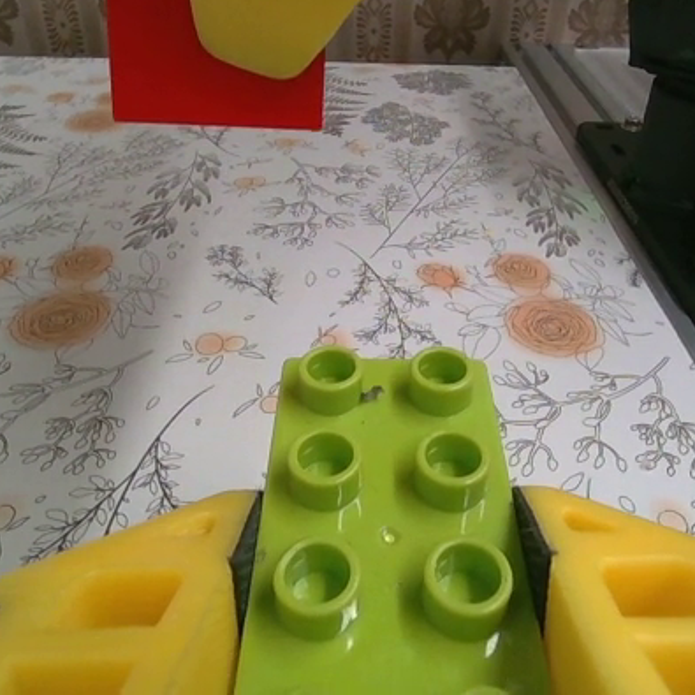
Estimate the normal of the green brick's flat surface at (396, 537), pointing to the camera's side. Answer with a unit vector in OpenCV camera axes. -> (0.02, -0.76, -0.65)
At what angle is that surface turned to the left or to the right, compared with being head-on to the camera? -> 4° right
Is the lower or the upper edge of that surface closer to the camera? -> lower
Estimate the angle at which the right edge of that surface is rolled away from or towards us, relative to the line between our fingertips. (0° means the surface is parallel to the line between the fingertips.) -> 3° away
